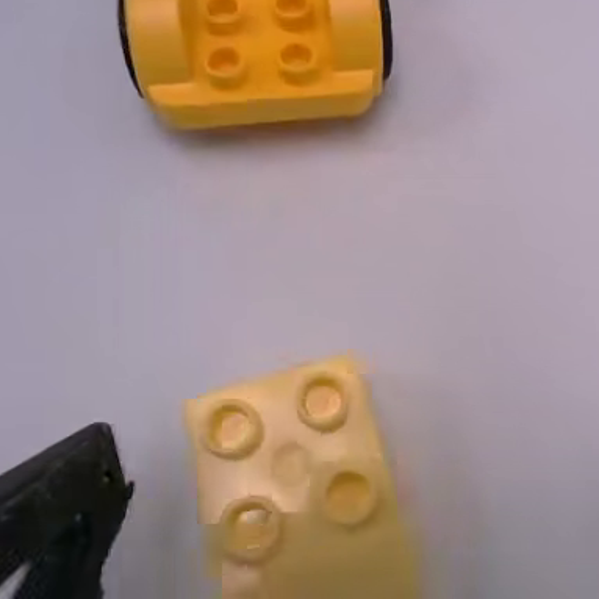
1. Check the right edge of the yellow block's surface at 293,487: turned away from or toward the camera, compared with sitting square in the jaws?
Away from the camera.
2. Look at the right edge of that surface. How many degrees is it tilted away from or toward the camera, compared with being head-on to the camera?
1 deg toward the camera.
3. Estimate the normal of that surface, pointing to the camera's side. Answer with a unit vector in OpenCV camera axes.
(-0.01, -0.27, -0.96)
